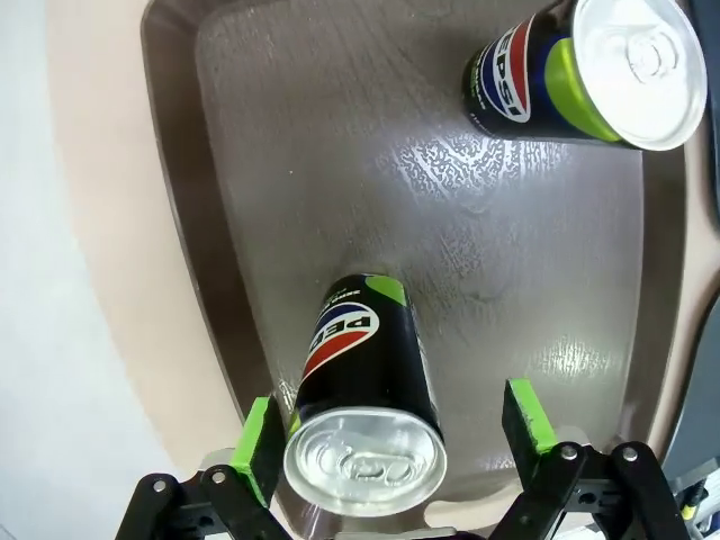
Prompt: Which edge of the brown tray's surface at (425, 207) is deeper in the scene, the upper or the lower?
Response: The lower edge

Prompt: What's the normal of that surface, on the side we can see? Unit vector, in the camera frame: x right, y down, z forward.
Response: x=0.01, y=0.32, z=-0.95

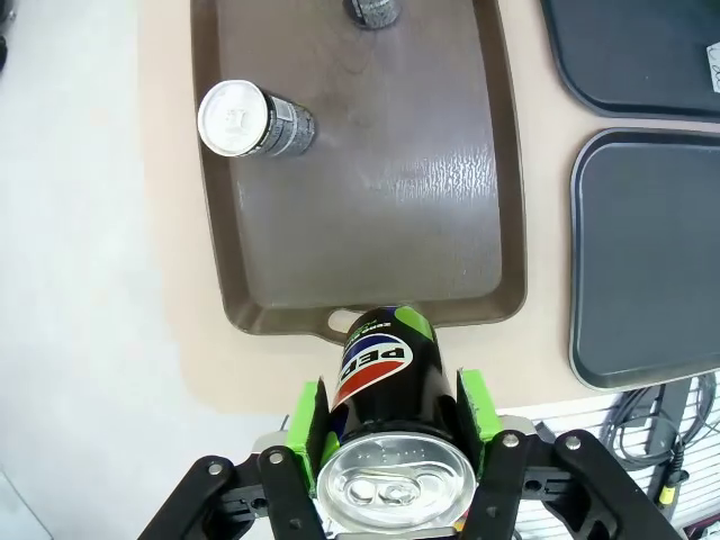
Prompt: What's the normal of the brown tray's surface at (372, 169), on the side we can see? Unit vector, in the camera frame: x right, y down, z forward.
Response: x=-0.14, y=0.23, z=-0.96

